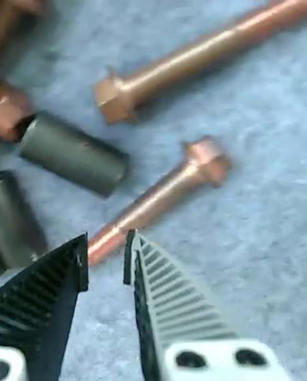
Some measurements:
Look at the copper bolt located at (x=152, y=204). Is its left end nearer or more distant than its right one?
more distant

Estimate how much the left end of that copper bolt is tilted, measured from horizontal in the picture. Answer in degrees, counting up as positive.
-38

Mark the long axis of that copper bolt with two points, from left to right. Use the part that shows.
(x=84, y=257) and (x=222, y=149)

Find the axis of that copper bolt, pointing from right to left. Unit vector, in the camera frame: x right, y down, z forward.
x=-0.75, y=0.61, z=0.27

